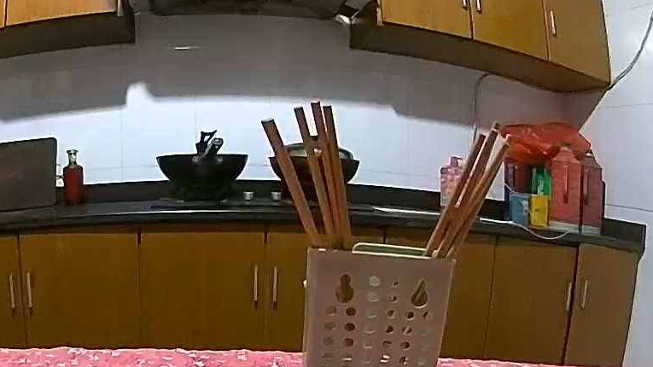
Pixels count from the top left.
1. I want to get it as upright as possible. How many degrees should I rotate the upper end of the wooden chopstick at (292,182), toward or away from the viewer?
turn it away from the viewer by 21 deg
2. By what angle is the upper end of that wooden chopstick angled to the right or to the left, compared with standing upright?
left by 22 deg
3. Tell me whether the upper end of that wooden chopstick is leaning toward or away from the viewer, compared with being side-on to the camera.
toward
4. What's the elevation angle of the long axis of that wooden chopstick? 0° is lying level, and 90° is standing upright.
60 deg
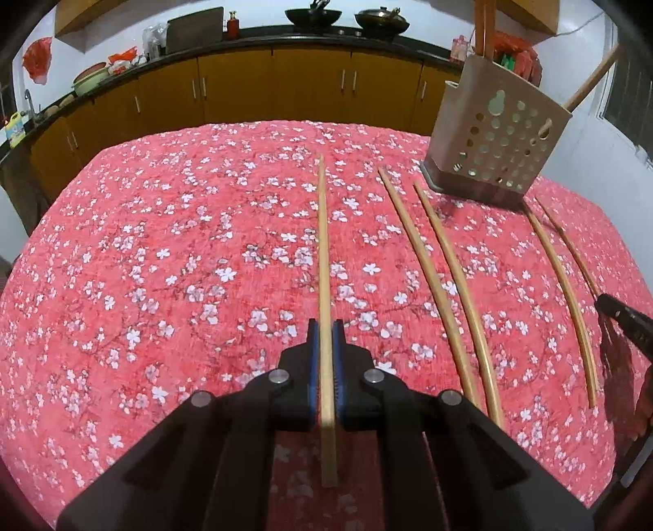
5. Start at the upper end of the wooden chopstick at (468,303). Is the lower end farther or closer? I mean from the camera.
closer
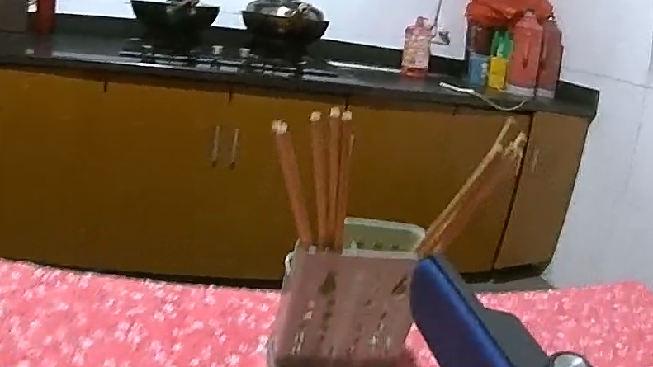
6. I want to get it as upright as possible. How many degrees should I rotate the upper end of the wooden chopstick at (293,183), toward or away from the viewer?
turn it away from the viewer by 22 deg
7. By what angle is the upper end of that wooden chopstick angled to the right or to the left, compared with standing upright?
left by 19 deg
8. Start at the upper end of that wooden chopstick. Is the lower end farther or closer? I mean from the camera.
farther
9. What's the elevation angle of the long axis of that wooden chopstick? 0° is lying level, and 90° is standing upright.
62 deg
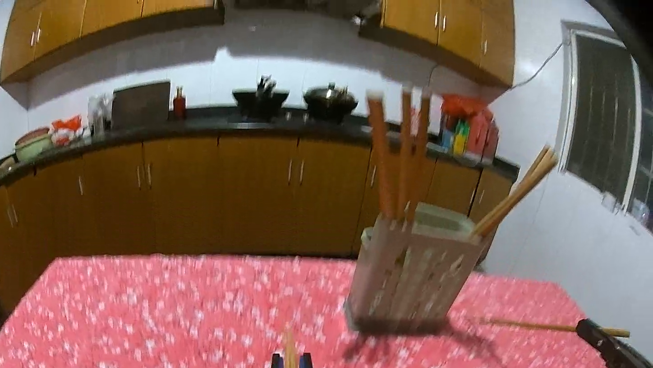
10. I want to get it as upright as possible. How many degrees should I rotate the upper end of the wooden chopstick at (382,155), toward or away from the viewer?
turn it away from the viewer by 28 deg
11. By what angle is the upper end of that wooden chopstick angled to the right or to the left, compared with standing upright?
left by 16 deg
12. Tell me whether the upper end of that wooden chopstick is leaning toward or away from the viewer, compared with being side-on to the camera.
toward
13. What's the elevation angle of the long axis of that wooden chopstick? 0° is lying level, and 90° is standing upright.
59 deg
